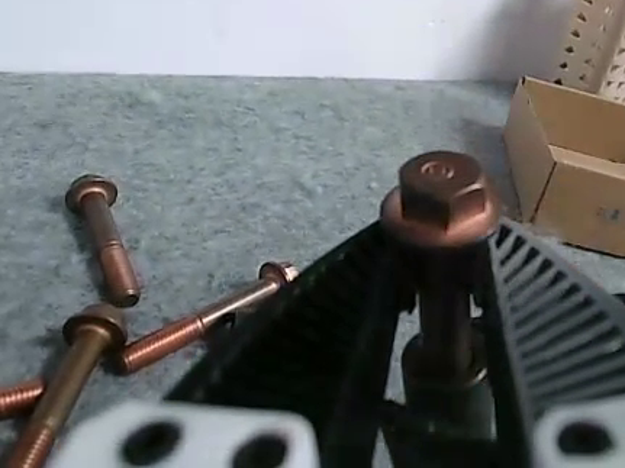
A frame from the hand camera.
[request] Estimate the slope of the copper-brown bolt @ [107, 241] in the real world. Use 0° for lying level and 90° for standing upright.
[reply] 4 deg
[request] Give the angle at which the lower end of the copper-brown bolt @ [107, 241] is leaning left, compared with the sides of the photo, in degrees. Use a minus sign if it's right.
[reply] -19
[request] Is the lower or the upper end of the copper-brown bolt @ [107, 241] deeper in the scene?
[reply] upper
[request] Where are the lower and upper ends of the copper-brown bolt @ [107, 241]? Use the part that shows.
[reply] [129, 307] and [84, 175]
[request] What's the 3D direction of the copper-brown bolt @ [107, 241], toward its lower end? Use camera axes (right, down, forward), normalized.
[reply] x=0.42, y=0.62, z=-0.67
